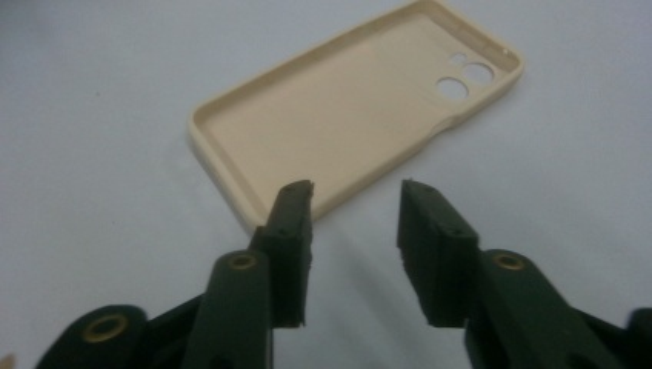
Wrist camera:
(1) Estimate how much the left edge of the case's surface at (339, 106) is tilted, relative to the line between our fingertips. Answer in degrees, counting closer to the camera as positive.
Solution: -1
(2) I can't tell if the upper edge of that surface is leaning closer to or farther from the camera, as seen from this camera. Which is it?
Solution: farther
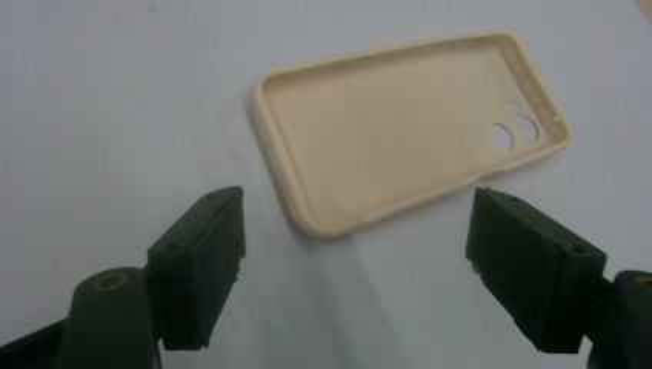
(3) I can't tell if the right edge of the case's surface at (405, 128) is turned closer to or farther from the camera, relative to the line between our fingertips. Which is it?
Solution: farther
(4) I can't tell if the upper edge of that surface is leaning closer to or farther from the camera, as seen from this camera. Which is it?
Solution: farther
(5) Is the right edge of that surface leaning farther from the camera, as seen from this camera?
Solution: yes
